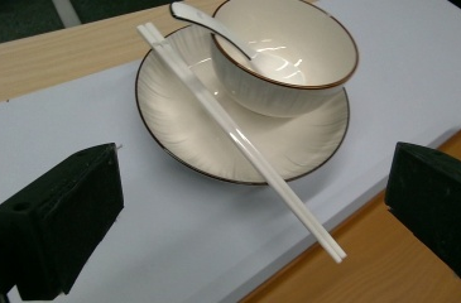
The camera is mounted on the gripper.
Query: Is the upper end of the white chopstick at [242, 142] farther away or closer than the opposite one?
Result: farther away
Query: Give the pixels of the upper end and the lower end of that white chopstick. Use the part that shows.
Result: [142, 23] and [342, 260]
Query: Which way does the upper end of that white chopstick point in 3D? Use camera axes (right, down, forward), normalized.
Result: (-0.60, -0.73, 0.32)
